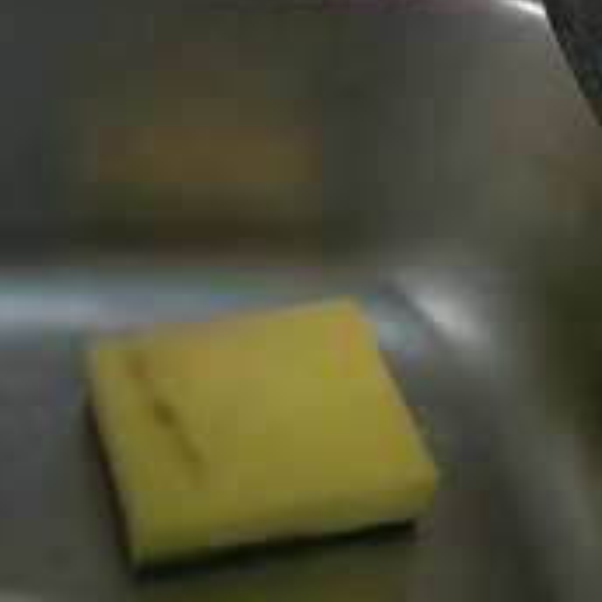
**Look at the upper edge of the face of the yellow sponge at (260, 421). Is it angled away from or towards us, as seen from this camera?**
Away.

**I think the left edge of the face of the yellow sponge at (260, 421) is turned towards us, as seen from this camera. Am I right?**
Yes.

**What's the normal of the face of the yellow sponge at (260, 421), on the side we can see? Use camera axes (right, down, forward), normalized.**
x=0.17, y=-0.62, z=-0.77

